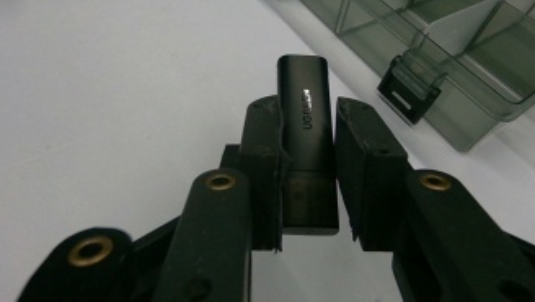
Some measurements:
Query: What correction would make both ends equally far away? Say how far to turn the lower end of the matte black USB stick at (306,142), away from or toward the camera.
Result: Turn it 25° away from the camera.
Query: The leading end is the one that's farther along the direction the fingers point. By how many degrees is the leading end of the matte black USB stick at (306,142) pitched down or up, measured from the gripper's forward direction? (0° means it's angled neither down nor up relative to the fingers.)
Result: 42° up.
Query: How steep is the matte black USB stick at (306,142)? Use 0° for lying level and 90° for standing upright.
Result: 8°.
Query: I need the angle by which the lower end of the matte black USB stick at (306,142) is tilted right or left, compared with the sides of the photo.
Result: 4° right.
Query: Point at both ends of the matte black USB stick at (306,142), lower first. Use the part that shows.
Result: (312,234) and (300,55)
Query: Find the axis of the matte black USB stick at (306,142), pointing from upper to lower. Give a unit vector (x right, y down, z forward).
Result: [0.01, 0.92, -0.39]
